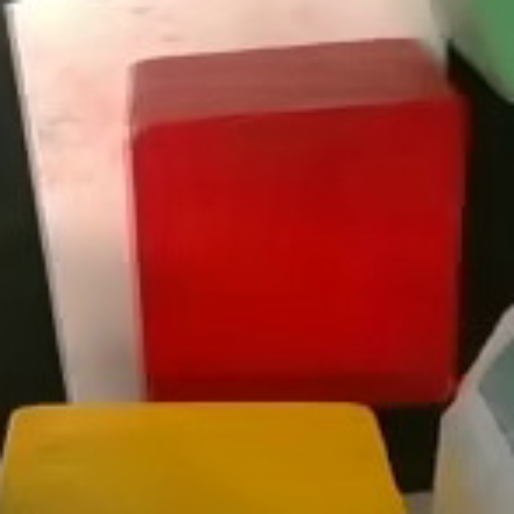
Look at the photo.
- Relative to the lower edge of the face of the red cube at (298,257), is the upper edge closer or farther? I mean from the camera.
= Closer.
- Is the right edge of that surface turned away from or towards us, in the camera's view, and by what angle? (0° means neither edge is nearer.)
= 6 degrees away from us.
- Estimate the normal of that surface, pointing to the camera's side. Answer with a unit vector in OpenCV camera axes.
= x=0.07, y=0.31, z=-0.95
